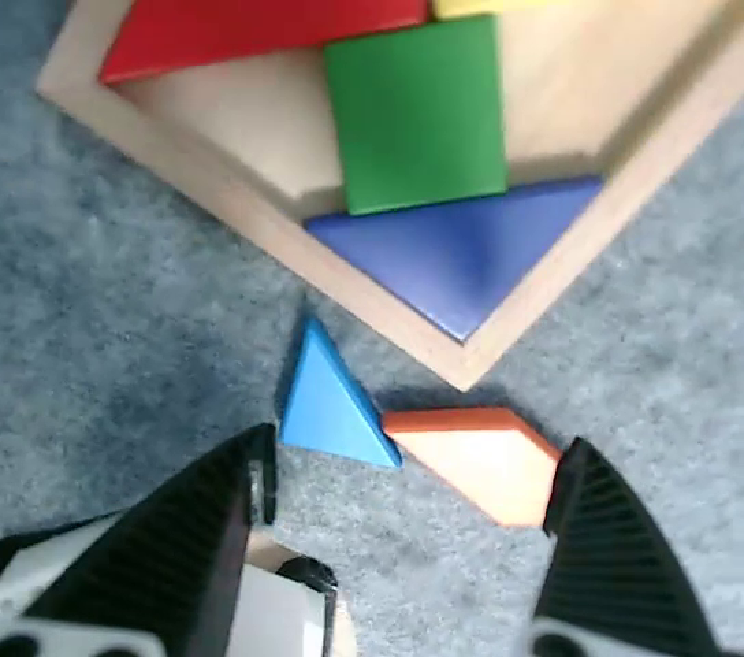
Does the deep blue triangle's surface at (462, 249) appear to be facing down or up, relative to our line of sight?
down
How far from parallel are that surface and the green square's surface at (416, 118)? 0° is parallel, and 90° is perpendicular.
2°
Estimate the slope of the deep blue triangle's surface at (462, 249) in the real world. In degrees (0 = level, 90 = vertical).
1°
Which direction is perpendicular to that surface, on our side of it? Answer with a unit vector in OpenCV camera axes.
(0.05, 0.41, -0.91)
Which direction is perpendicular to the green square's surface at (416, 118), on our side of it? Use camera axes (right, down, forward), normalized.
(0.04, 0.37, -0.93)
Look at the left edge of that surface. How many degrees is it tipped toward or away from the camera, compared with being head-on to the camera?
toward the camera by 6°
